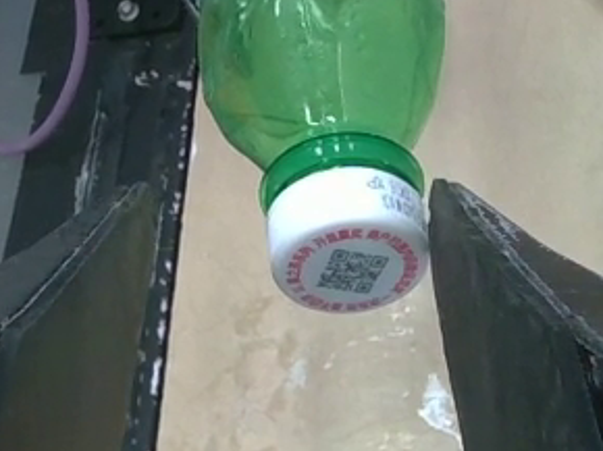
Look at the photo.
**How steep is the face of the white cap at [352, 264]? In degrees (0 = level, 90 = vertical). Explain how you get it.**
Normal (right, down, forward): (0.07, 0.74, -0.67)
Up: (-0.33, -0.30, -0.90)
Result: 69°.

